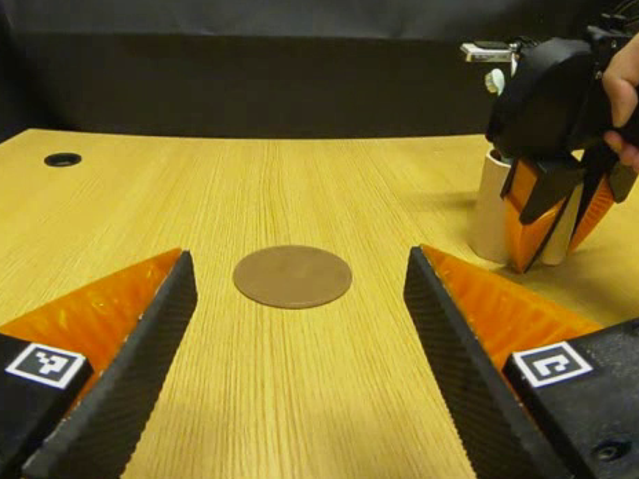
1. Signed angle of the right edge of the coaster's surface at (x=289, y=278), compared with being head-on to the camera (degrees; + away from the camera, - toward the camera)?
2
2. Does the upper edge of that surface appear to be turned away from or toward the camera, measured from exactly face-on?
Away.
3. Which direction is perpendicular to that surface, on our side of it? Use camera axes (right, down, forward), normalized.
(0.05, -0.83, -0.56)
